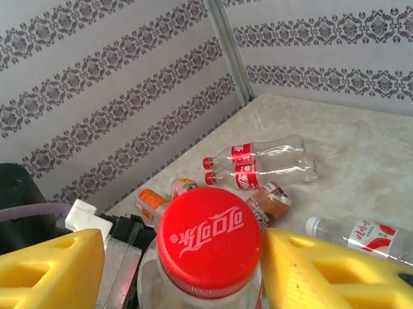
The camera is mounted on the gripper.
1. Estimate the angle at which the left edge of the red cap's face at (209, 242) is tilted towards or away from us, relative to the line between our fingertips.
1° away.
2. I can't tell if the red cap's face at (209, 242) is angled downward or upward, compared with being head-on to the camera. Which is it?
Up.
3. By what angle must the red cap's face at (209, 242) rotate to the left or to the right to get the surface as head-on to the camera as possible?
Turn it 3° left.
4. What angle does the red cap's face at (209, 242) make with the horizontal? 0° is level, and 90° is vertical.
28°.
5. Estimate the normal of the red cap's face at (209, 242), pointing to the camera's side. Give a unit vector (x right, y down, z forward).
(0.04, -0.63, -0.78)
